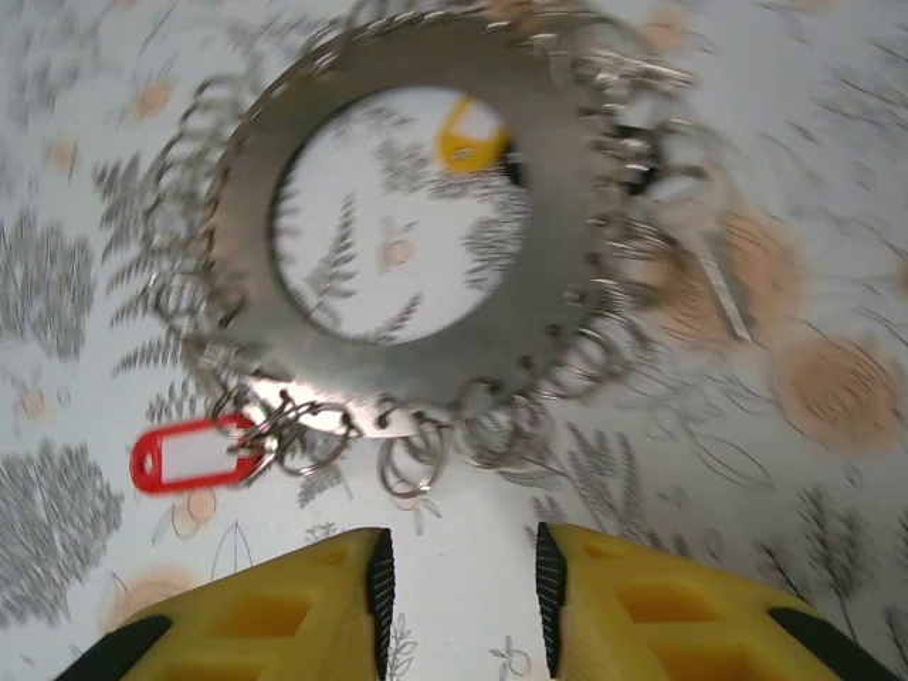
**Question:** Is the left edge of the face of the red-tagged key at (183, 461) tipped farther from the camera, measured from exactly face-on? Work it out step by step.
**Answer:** Normal (right, down, forward): (-0.26, -0.20, -0.94)
Result: Yes

